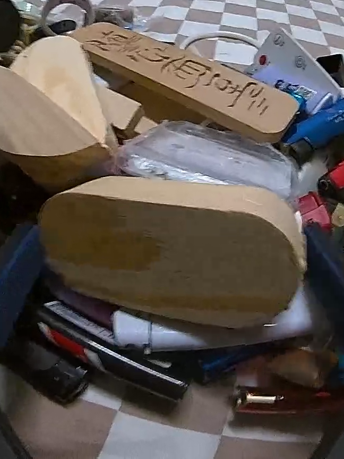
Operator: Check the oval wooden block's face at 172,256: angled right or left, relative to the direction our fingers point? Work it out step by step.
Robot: Normal (right, down, forward): x=-0.29, y=0.45, z=-0.84
Fingers: x=0.00, y=-0.52, z=0.85
Result: left
